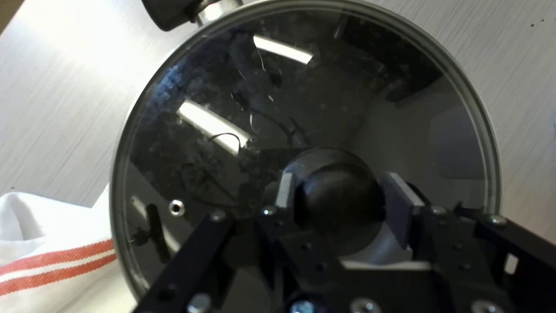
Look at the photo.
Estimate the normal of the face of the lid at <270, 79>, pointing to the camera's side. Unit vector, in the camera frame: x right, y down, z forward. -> x=0.10, y=0.04, z=-0.99
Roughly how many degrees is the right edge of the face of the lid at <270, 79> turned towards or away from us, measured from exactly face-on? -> away by 4 degrees
